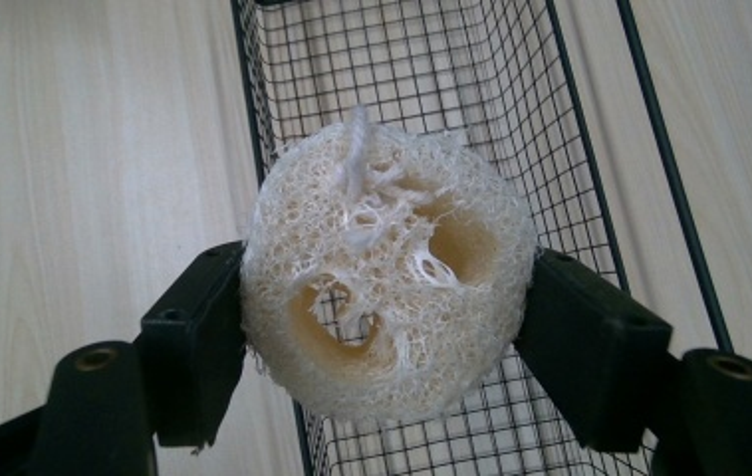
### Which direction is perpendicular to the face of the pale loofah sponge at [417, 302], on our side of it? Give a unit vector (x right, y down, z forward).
(0.12, 0.05, -0.99)

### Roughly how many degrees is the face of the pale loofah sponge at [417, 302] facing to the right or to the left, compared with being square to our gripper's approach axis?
2° right

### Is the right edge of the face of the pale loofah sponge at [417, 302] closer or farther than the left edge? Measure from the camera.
farther

